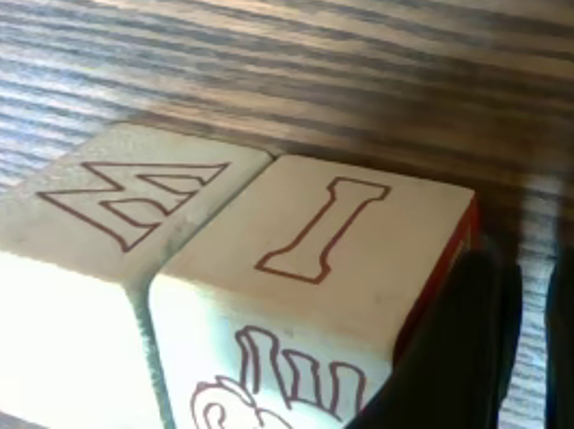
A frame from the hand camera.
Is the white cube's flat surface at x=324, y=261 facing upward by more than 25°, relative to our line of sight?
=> Yes
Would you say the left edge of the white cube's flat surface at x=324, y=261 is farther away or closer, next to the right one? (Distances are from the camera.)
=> Farther away
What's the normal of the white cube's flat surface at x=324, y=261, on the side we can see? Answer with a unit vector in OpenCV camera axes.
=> (-0.13, -0.80, -0.59)
